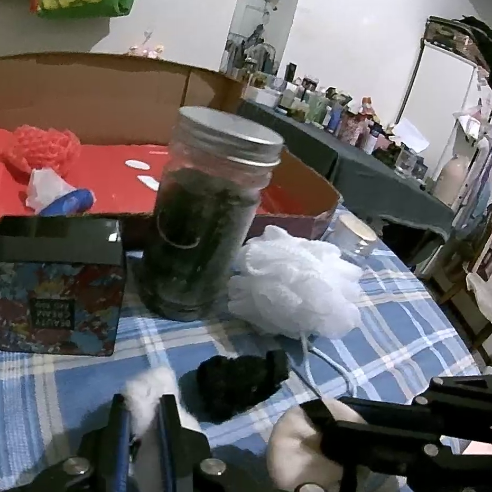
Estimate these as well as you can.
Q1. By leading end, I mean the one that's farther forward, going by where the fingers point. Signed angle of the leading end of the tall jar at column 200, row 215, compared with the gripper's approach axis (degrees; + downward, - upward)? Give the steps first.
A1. Ends: lower column 166, row 317; upper column 231, row 113
Axis, upper to lower (right, down, forward): [-0.37, 0.80, 0.48]
Fingers: [-0.32, -0.04, 0.95]
Result: 57

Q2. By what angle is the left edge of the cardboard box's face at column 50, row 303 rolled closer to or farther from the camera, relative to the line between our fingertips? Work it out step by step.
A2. Normal (right, down, forward): [0.32, 0.56, -0.76]
Line between the fingertips: [0.95, 0.05, 0.32]
Result: 5 deg closer to the camera

